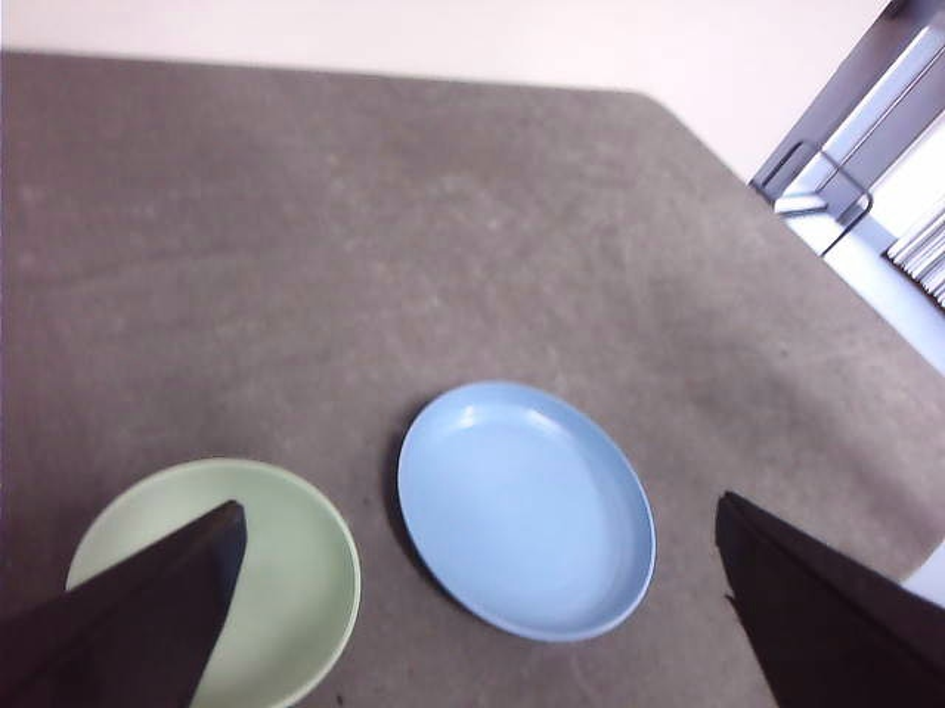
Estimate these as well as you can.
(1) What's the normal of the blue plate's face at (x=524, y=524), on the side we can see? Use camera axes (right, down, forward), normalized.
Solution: [0.36, -0.63, -0.69]
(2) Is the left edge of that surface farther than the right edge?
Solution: no
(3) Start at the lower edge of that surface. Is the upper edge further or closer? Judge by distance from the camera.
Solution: further
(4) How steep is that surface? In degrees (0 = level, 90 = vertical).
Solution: 1°
